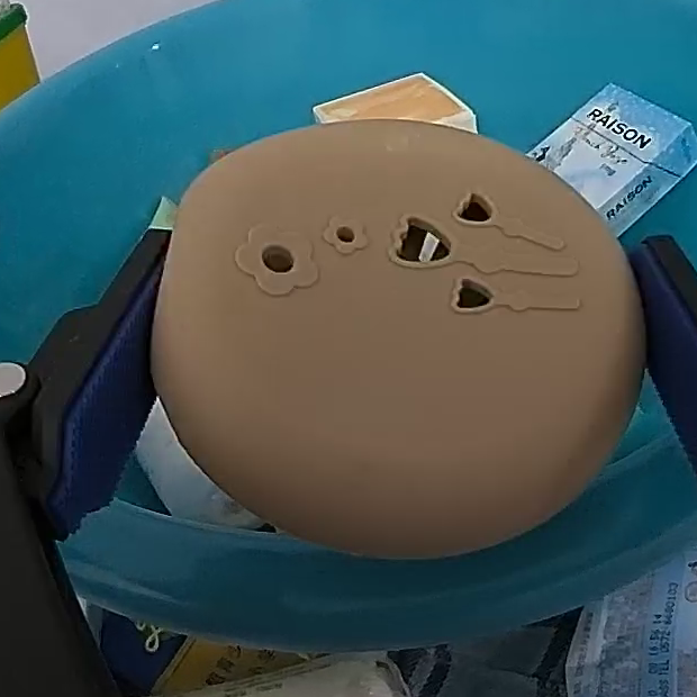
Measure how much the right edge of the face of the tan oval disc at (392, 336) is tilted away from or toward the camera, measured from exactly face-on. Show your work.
Normal (right, down, forward): x=0.04, y=-0.52, z=-0.85
Result: Away from the camera by 6°.
